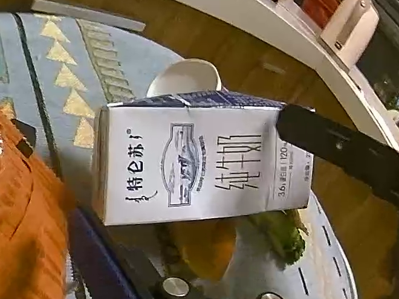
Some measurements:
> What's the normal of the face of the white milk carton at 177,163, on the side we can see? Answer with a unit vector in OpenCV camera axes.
(0.48, 0.07, -0.88)
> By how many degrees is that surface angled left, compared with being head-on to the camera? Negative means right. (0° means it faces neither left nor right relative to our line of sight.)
-25
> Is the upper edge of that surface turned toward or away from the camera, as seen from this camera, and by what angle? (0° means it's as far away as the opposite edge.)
Toward by 7 degrees
